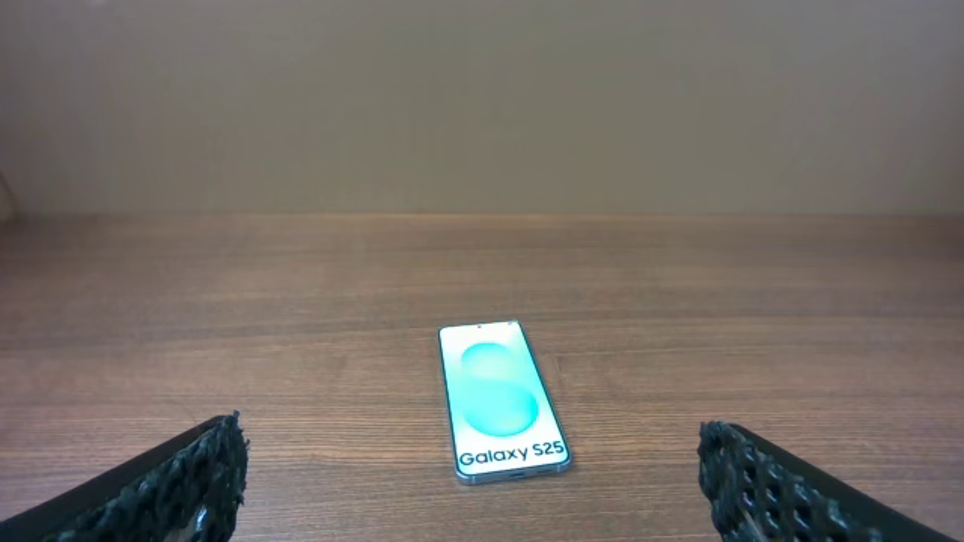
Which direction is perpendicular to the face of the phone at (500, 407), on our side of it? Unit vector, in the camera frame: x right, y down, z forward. x=0.00, y=-0.86, z=-0.50
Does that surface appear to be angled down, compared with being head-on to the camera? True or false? false
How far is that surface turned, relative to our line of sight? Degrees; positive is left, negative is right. -2
